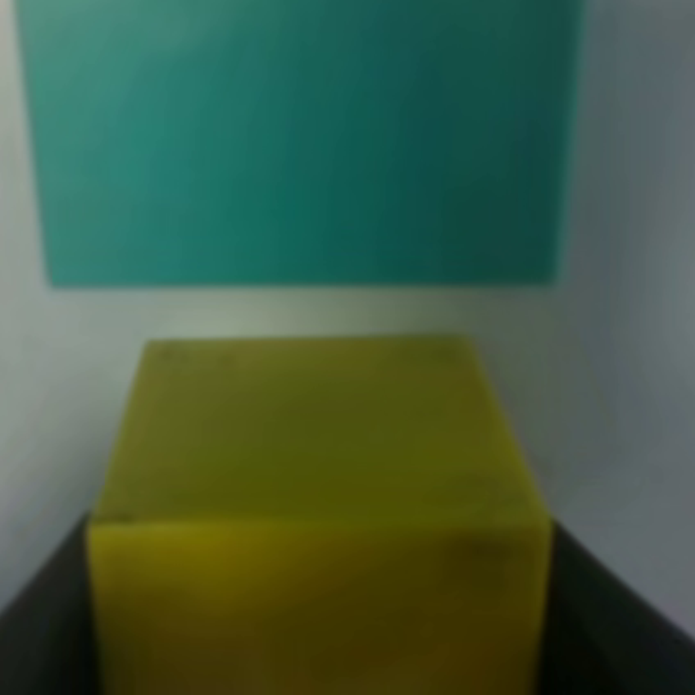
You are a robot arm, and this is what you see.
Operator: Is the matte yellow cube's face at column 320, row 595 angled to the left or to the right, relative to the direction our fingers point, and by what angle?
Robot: To the left by 3°.
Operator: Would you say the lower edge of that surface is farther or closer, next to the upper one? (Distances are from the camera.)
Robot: Farther.
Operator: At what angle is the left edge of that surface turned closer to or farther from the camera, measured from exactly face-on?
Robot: Closer to the camera by 2°.
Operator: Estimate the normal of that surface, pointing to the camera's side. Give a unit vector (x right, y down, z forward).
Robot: (0.07, 0.35, -0.94)
